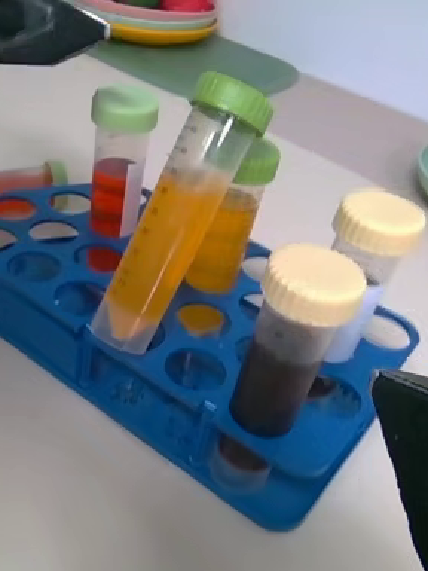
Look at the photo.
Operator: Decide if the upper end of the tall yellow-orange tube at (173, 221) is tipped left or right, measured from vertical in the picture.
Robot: Right
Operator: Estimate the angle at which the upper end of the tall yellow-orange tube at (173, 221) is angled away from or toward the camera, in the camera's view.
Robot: Toward the camera by 2°
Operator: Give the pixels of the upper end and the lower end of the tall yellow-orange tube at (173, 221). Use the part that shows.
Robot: (242, 83) and (111, 346)
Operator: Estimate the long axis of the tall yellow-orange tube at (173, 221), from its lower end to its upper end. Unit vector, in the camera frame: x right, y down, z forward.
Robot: (0.46, -0.88, -0.10)
